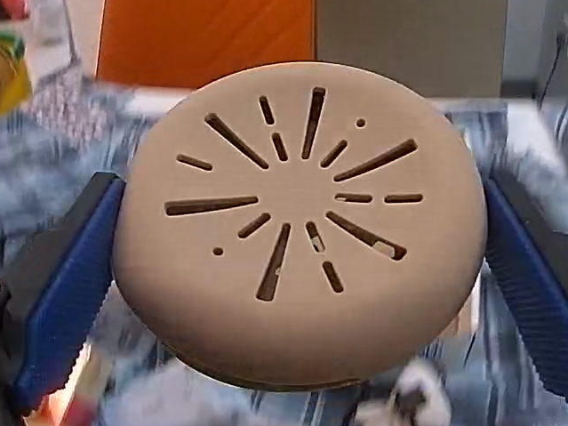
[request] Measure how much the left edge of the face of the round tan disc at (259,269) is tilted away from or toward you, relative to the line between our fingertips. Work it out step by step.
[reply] Normal (right, down, forward): [-0.06, -0.52, -0.85]
Line between the fingertips: [1.00, 0.01, -0.03]
Result: 2° away from me
